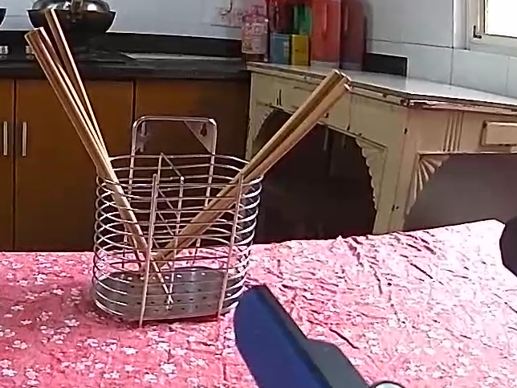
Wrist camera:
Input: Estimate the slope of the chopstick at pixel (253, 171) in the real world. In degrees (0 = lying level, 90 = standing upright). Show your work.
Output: Ends: upper (344, 73); lower (156, 264)
Axis, lower to upper (right, down, forward): x=0.72, y=-0.67, z=-0.21
Up: x=0.15, y=-0.94, z=-0.29
Result: 53°
